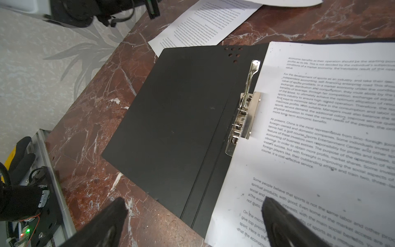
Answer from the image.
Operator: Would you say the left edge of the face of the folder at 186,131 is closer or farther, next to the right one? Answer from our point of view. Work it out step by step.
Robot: Normal (right, down, forward): (-0.37, -0.42, -0.83)
Result: farther
